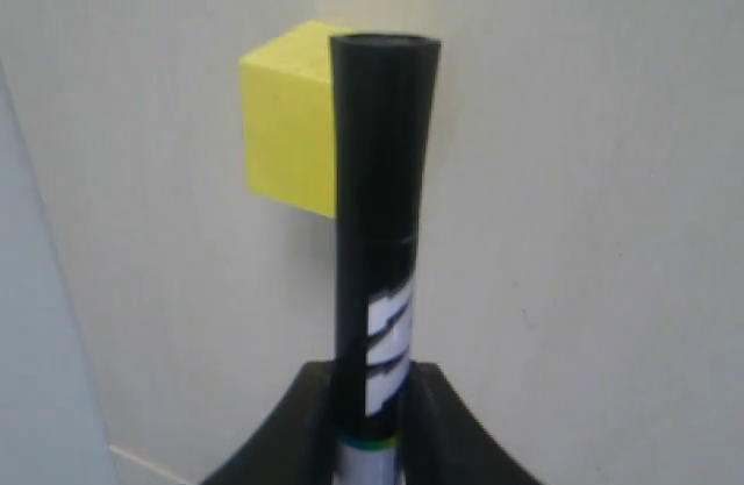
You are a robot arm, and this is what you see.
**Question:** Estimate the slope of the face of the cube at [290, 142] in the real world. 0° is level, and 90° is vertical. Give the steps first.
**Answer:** Normal (right, down, forward): x=-0.37, y=0.57, z=-0.73
Up: x=-0.38, y=0.54, z=-0.75
Result: 2 deg

